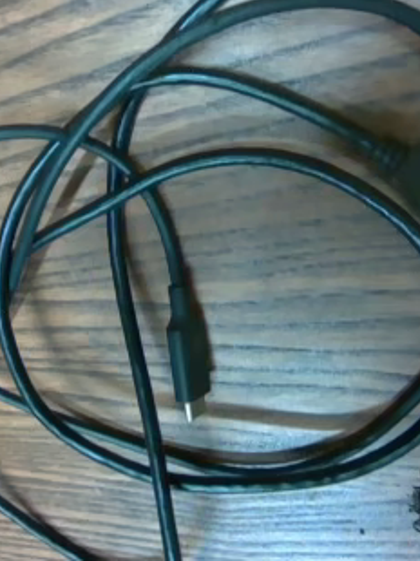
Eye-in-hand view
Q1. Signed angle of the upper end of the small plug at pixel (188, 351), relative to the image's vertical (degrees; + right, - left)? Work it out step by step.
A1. Ends: upper (182, 285); lower (195, 420)
Result: -5

